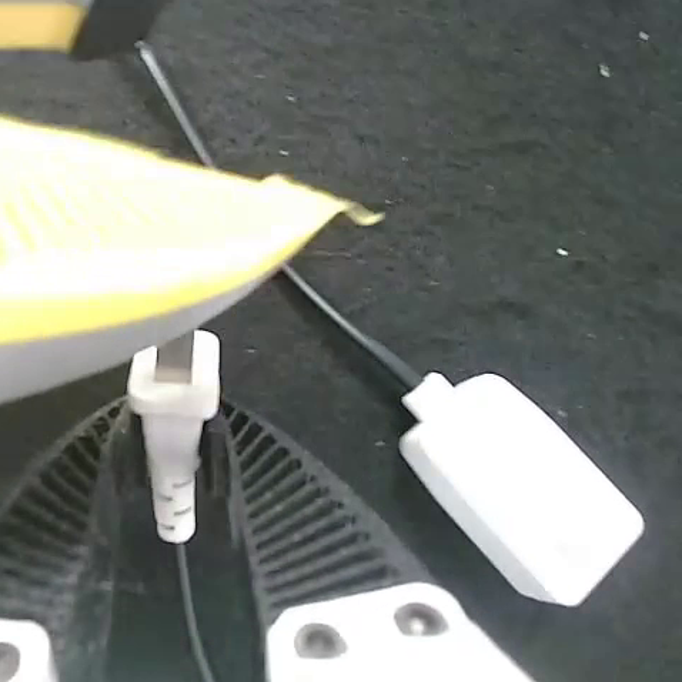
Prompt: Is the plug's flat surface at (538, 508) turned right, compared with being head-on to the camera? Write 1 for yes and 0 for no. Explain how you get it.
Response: Normal (right, down, forward): x=0.25, y=-0.28, z=-0.93
Result: 1

